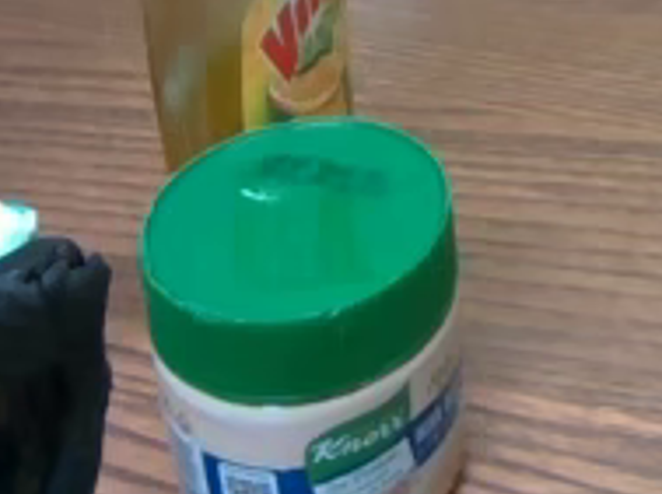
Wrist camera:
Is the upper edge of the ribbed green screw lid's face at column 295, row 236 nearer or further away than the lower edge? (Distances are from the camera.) further away
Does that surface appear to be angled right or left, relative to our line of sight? left
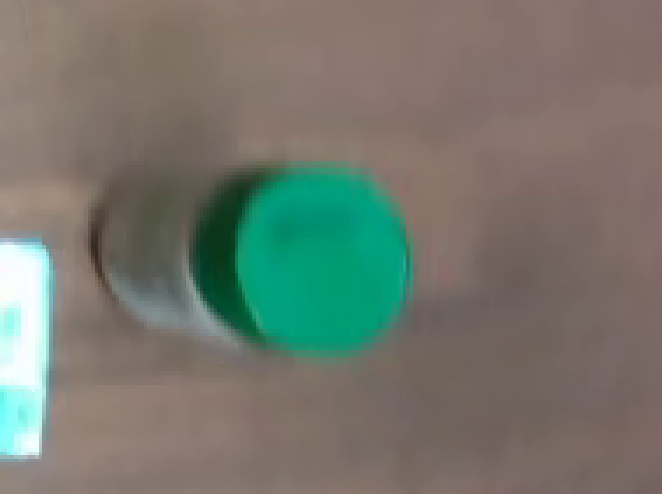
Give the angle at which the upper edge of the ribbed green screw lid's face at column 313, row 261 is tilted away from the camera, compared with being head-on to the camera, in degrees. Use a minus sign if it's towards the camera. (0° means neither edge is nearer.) -5
